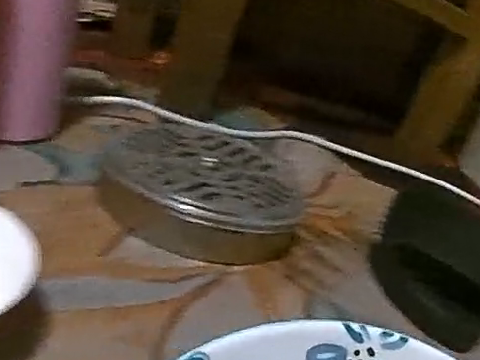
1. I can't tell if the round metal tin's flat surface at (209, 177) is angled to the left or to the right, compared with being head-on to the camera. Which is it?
Right.
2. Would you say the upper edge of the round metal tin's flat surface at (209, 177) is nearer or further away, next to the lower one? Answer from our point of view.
Further away.
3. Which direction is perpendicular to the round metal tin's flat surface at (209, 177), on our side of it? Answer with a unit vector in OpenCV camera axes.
(0.33, -0.84, -0.42)
